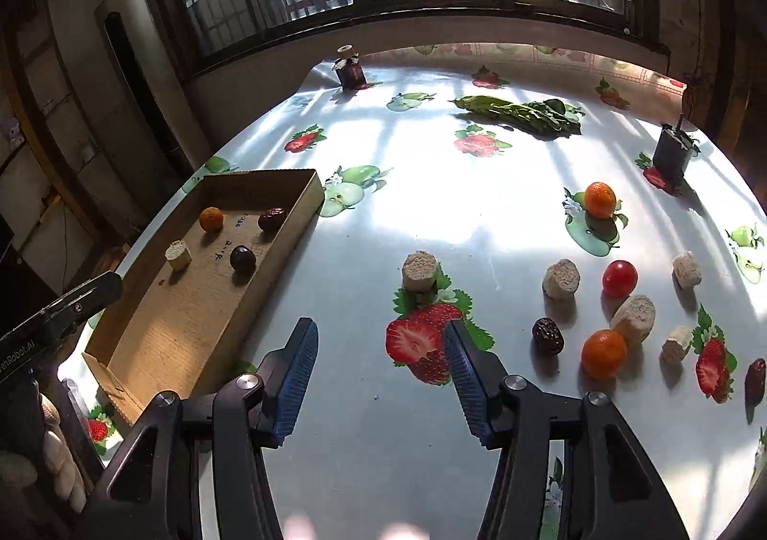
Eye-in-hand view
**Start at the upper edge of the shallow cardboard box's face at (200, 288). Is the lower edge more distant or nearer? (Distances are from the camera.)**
Nearer.

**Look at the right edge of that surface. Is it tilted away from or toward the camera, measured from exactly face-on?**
Toward.

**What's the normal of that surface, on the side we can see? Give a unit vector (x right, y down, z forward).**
[-0.18, -0.58, -0.79]

